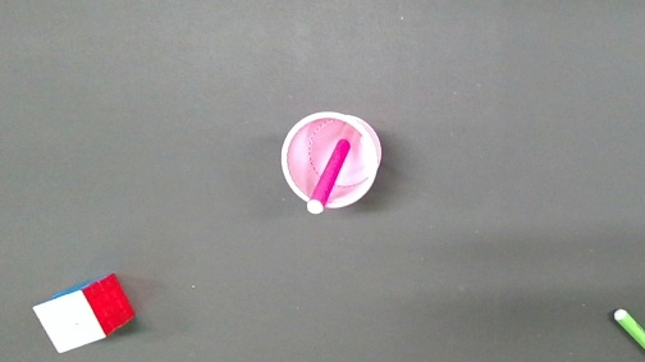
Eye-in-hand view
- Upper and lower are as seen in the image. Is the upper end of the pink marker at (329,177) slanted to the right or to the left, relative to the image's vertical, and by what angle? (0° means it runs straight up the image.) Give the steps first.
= Ends: upper (346,140); lower (312,213)
Result: 25° right
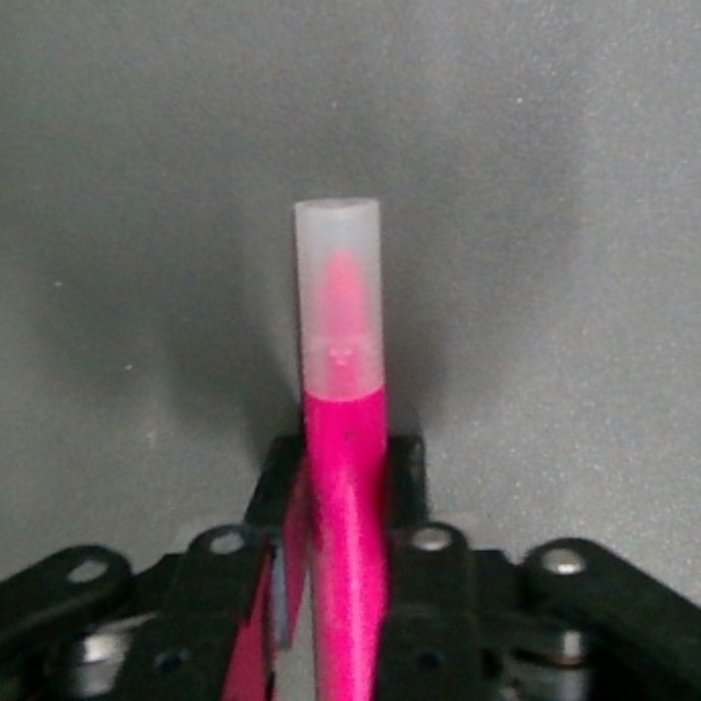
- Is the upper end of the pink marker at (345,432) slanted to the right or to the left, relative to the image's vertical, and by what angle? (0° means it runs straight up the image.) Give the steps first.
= Ends: upper (337,200); lower (355,700)
Result: 2° left
